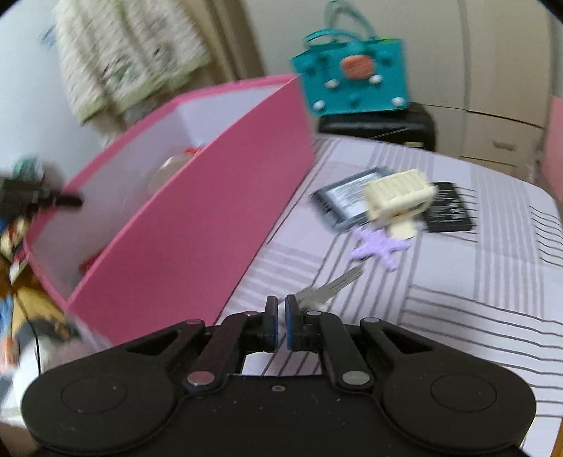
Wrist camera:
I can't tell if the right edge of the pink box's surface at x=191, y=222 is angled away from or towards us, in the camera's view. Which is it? Away.
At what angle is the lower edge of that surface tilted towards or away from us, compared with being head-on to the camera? 11 deg away.
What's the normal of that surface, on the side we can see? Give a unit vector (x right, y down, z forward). [0.88, 0.16, -0.45]
